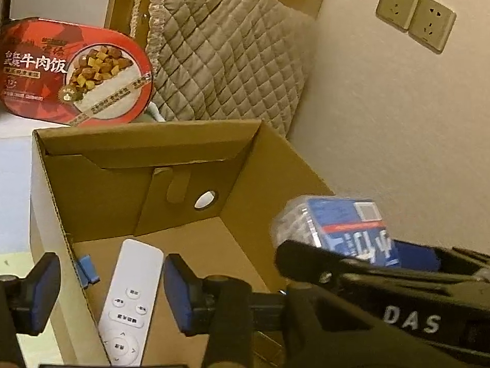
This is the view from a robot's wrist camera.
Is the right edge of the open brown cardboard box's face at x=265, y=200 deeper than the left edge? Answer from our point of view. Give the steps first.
Normal (right, down, forward): x=-0.74, y=0.14, z=-0.66
Result: no
